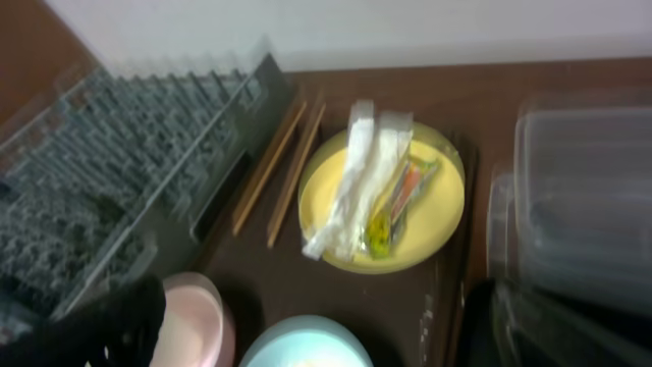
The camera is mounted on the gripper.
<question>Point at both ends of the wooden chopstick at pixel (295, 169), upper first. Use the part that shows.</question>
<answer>(324, 93) and (267, 246)</answer>
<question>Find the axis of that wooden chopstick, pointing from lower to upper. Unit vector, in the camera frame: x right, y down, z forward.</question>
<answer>[0.23, -0.78, 0.58]</answer>
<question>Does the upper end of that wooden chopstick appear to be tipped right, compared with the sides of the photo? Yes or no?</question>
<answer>Yes.</answer>
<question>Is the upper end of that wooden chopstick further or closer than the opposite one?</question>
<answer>Further.</answer>
